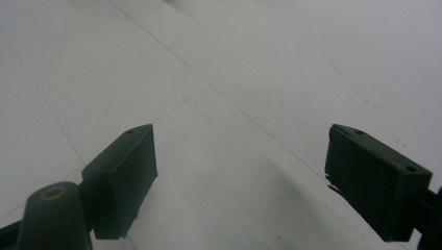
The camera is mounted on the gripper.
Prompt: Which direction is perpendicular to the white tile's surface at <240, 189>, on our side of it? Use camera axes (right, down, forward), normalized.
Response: x=0.03, y=-0.56, z=-0.83

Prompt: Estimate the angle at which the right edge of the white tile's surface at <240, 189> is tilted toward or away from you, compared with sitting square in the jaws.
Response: 1° away from me.

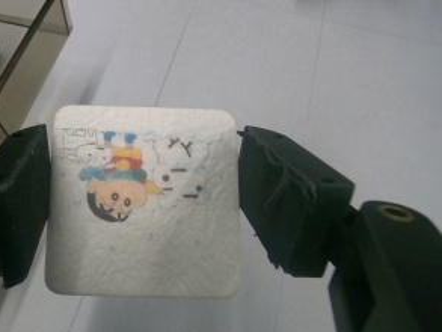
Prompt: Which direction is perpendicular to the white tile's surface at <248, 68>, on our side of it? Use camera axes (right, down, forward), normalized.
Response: x=0.24, y=-0.44, z=-0.87

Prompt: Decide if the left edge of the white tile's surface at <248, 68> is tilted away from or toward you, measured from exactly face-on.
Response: Toward me.

